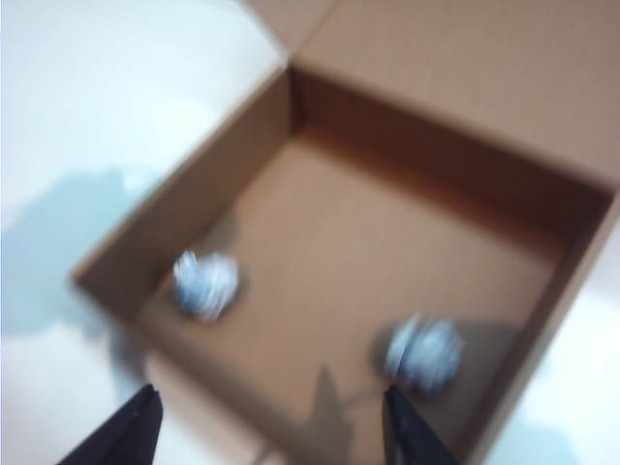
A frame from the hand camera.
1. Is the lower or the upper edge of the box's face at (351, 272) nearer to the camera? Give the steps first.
Normal (right, down, forward): (-0.19, -0.44, -0.88)
Result: lower
